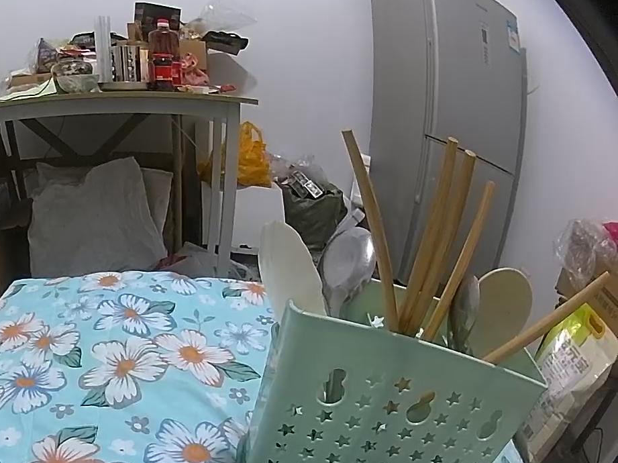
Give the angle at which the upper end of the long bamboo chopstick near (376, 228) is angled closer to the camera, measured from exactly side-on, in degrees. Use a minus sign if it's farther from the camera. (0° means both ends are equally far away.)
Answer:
7
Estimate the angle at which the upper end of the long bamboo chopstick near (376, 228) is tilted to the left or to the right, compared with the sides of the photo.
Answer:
13° to the left
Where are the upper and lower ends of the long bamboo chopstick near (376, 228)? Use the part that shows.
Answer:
(346, 129) and (394, 331)
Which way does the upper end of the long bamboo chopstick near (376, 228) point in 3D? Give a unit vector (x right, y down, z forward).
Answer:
(-0.23, -0.97, -0.10)
